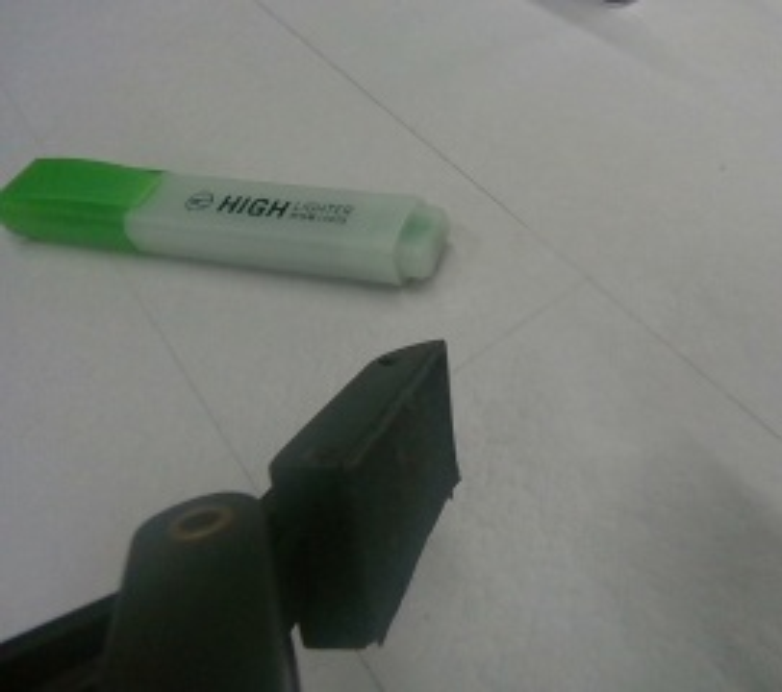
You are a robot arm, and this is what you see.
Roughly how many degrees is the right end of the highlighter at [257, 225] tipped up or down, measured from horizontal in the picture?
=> Down by 8 degrees
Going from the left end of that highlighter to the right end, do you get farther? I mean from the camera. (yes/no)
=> No
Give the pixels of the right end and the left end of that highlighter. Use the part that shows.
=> [444, 250] and [1, 189]
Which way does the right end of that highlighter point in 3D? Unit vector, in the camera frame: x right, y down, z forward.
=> (0.90, 0.15, -0.41)
